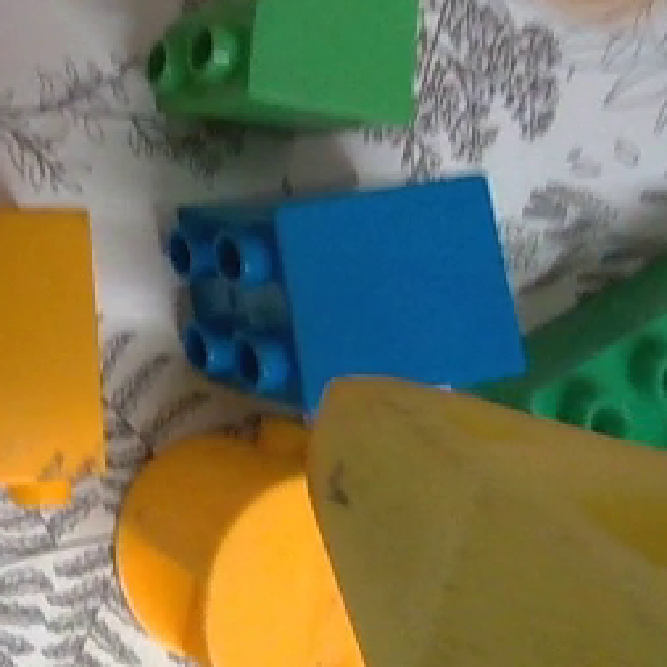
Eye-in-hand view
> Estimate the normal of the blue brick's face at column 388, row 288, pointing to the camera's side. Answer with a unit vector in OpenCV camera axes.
(0.55, 0.07, -0.83)
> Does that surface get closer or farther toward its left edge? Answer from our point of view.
Closer.
